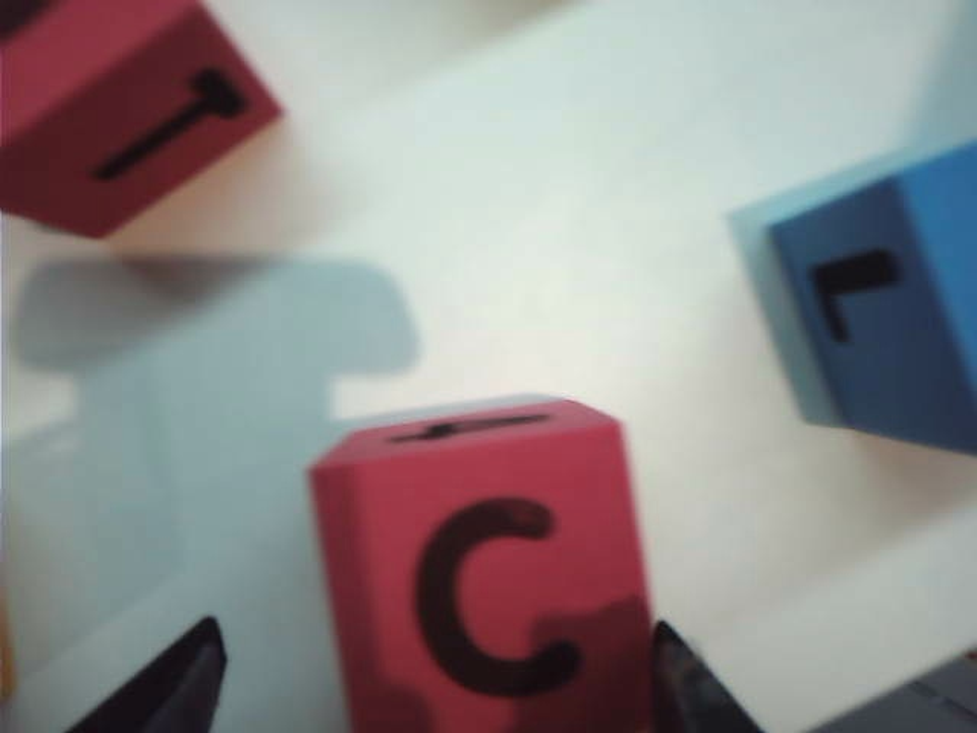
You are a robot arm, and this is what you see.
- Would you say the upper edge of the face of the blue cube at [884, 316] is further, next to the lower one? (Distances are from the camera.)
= no
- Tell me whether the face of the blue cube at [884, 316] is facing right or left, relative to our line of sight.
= left
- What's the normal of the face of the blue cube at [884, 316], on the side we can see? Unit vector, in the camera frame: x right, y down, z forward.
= [-0.93, 0.37, -0.01]
